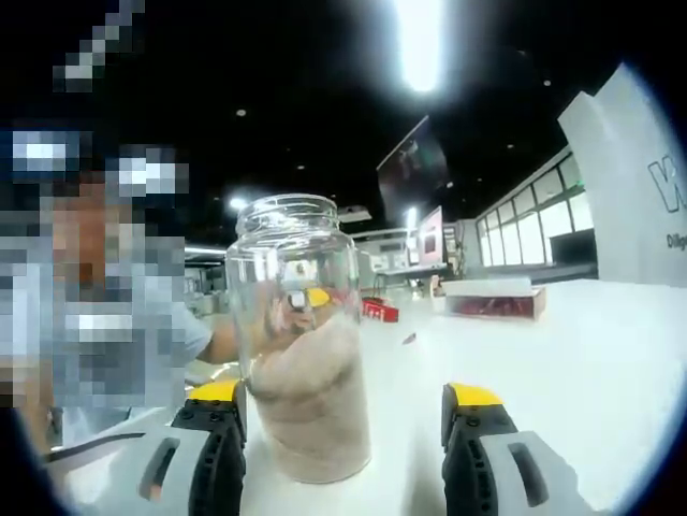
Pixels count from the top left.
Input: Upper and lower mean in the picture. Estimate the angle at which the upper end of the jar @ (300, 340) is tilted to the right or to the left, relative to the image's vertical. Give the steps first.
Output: Ends: upper (291, 195); lower (323, 482)
Result: to the left by 6°
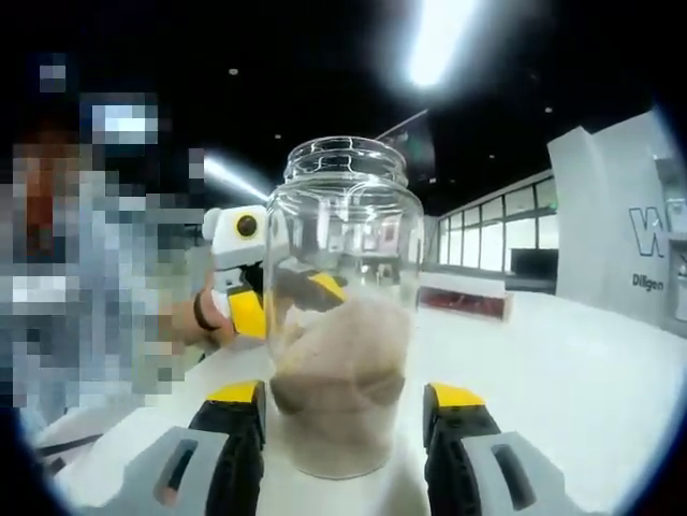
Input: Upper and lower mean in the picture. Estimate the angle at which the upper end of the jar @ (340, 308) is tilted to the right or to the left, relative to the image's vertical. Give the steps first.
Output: Ends: upper (350, 136); lower (331, 478)
Result: to the right by 3°
